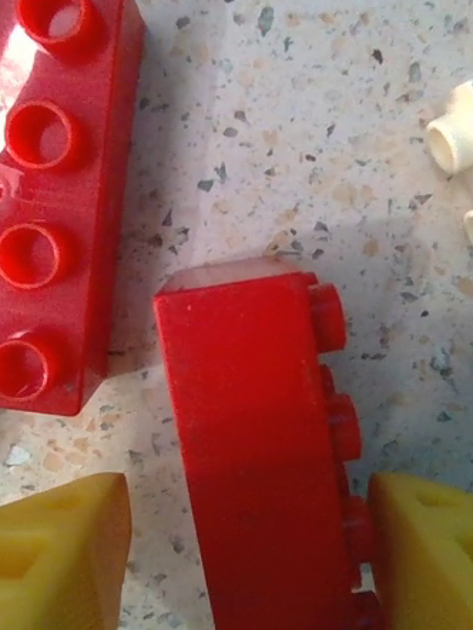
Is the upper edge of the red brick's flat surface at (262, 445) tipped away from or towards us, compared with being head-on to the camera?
Towards
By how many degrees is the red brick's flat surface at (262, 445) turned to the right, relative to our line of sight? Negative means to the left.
3
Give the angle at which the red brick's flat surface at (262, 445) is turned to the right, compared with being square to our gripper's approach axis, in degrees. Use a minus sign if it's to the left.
1
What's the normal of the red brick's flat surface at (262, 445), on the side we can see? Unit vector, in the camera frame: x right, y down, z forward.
(0.01, 0.22, -0.98)
